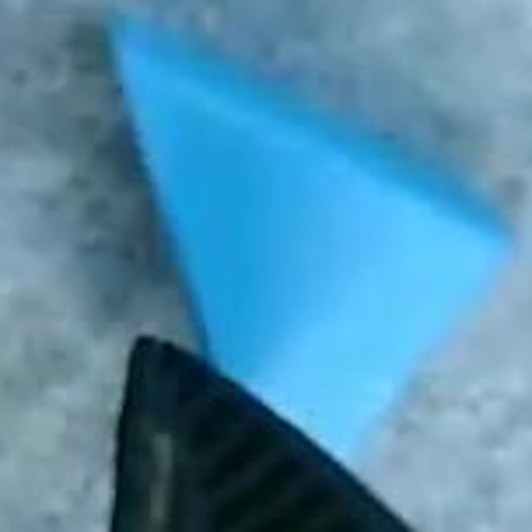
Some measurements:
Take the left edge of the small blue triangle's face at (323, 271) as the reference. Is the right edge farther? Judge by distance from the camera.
Yes

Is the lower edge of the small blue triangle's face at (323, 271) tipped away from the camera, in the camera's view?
Yes

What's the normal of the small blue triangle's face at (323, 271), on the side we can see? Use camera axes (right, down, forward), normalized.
[0.13, 0.40, -0.91]

